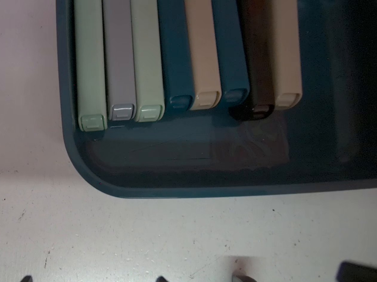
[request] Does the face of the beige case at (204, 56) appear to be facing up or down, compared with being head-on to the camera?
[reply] up
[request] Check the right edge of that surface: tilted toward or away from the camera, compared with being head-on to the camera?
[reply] away
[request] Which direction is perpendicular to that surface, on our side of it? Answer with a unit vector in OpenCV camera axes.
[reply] (0.47, -0.20, -0.86)
